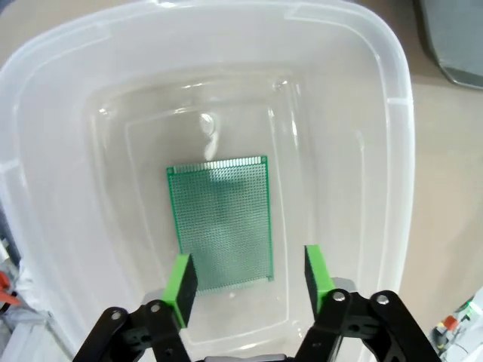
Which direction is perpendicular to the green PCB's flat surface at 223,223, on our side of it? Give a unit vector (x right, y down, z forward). (0.24, 0.26, -0.94)
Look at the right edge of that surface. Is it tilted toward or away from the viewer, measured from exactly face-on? Away from the viewer
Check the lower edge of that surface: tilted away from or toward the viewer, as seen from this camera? Away from the viewer
